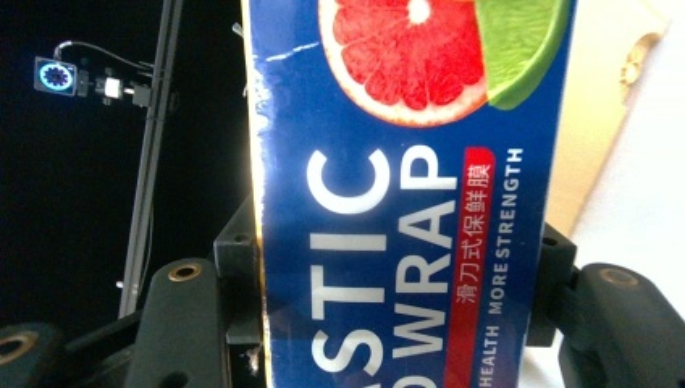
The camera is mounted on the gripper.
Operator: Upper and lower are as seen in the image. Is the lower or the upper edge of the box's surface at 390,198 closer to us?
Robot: upper
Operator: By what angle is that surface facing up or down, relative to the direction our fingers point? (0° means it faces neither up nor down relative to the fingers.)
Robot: 2° up
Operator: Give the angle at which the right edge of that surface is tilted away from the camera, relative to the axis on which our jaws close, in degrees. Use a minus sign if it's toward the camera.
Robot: -2
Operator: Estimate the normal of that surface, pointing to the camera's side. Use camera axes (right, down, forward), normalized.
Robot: [-0.03, 0.27, -0.96]
